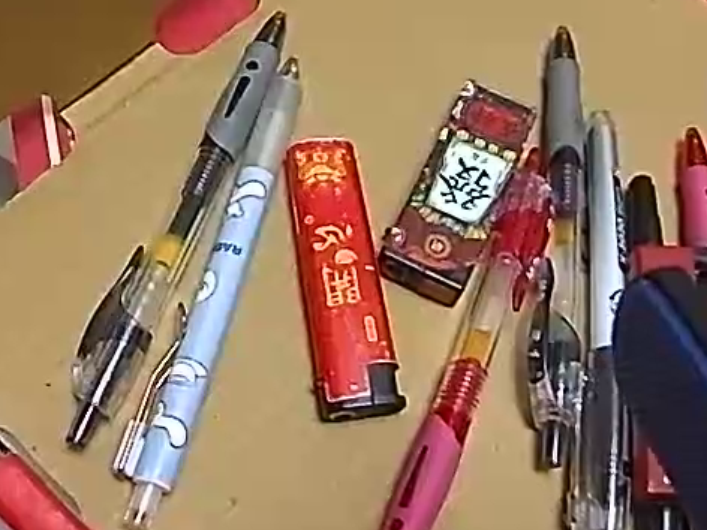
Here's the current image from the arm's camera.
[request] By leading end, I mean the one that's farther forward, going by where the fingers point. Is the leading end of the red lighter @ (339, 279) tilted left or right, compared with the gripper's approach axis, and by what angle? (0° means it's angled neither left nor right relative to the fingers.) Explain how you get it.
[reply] Ends: upper (317, 136); lower (361, 420)
Axis, lower to upper (right, down, forward): x=-0.15, y=-0.89, z=0.42
Fingers: x=-0.14, y=-0.51, z=0.85
Result: 5° left
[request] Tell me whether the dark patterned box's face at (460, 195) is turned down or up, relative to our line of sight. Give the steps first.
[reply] Normal (right, down, forward): x=0.17, y=-0.46, z=-0.88
Result: up
